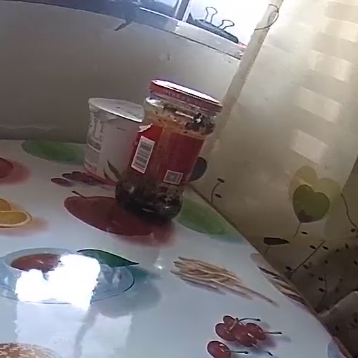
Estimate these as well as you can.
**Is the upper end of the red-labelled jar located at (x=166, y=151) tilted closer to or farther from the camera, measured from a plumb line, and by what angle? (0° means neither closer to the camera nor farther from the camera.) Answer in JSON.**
{"direction": "farther", "degrees": 1}

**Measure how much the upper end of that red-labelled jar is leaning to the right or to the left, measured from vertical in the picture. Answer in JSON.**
{"direction": "right", "degrees": 20}

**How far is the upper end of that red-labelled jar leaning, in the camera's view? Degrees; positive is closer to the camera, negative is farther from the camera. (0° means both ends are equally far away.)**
13

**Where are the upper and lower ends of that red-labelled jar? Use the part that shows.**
(x=189, y=88) and (x=143, y=216)

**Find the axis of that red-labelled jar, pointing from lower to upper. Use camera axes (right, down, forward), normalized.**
x=0.34, y=-0.90, z=-0.27

